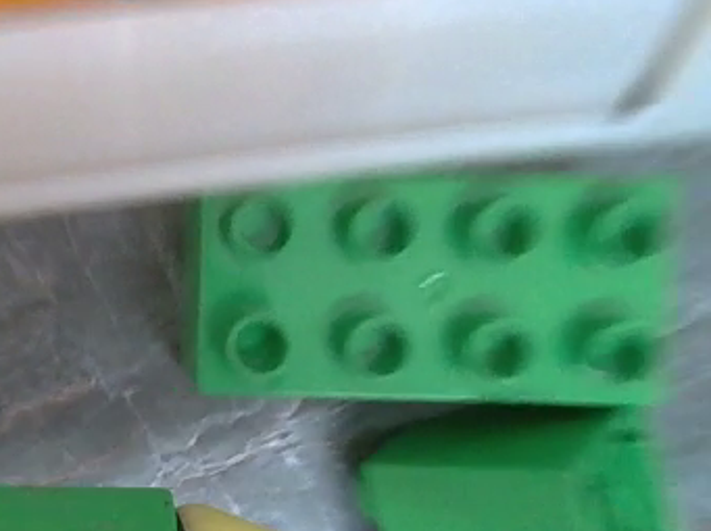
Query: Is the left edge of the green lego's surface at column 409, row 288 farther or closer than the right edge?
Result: Closer
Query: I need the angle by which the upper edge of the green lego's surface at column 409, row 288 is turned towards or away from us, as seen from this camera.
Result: 5° towards
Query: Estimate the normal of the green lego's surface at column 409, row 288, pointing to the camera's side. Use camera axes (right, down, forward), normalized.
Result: x=0.30, y=0.06, z=-0.95
